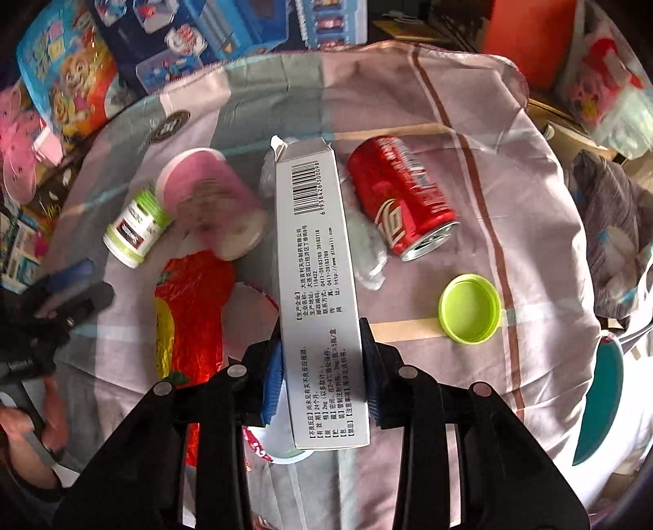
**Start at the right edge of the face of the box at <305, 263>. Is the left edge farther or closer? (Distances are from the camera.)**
farther

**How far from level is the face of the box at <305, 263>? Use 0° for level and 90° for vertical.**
8°

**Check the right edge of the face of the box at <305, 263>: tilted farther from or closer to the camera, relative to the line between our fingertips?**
closer to the camera

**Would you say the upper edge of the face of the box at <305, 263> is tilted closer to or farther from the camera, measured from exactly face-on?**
farther from the camera

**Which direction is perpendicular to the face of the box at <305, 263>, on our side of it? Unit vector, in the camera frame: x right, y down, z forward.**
[-0.19, -0.26, -0.95]

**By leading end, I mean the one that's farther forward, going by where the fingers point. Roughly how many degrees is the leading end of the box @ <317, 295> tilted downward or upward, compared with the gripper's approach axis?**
60° upward

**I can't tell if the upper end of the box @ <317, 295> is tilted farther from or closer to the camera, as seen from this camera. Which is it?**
farther from the camera

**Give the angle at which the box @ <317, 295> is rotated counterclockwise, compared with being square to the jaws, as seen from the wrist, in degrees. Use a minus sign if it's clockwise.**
6

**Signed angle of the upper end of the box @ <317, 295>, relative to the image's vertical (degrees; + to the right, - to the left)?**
-5

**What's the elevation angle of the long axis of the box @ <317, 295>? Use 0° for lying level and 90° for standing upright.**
6°

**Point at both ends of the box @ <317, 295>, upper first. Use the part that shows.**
<305, 138> and <331, 449>

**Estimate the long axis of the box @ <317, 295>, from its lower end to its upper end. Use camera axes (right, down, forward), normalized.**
[-0.09, -0.96, 0.25]

